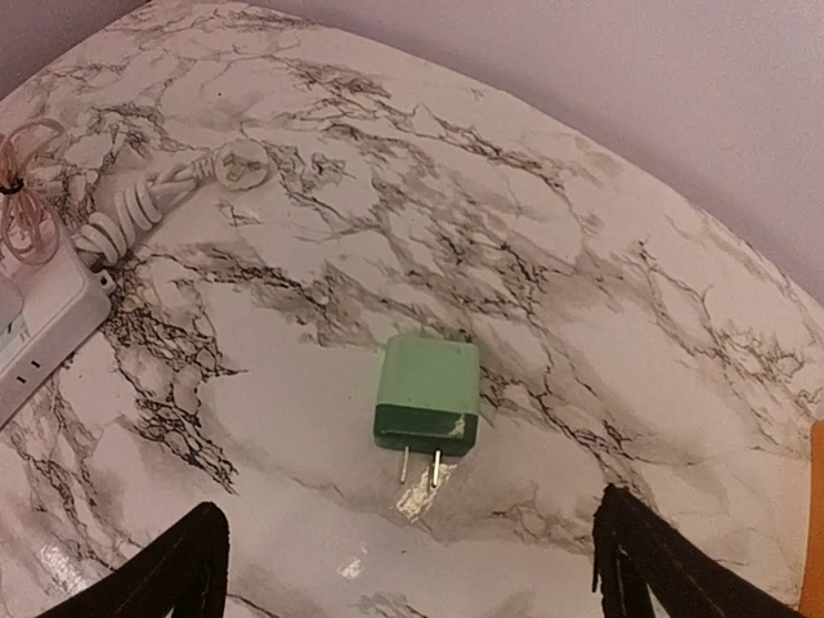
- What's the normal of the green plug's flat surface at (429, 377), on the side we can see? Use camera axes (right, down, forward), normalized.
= x=0.06, y=-0.54, z=-0.84
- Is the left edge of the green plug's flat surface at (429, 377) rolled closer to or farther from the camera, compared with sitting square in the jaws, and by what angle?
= 2° closer
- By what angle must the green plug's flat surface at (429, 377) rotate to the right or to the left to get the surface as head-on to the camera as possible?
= turn it 6° left
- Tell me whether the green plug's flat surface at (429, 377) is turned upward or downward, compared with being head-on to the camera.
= up
